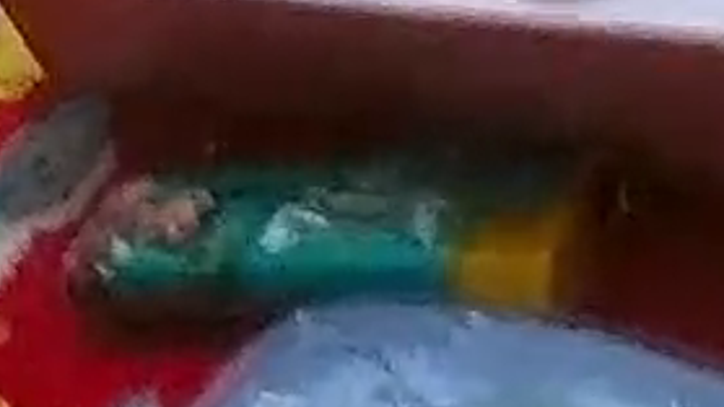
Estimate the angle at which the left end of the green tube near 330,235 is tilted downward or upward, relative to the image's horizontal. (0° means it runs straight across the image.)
4° down

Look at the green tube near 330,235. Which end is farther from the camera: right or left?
left

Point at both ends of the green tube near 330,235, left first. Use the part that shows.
78,255 and 585,221

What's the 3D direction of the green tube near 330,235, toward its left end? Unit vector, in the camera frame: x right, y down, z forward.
[-0.79, 0.04, 0.61]

